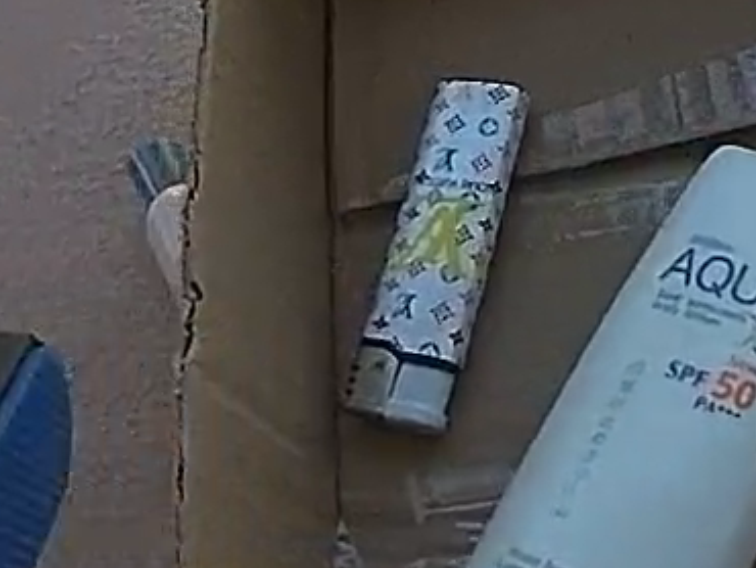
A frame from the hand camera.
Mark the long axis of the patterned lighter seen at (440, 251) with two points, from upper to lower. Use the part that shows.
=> (489, 77) and (390, 425)
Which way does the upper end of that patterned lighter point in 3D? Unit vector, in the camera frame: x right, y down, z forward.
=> [0.28, -0.92, 0.29]
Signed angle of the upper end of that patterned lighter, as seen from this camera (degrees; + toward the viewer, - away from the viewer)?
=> -20
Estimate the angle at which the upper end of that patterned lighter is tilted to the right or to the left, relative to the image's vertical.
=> Right by 16 degrees.
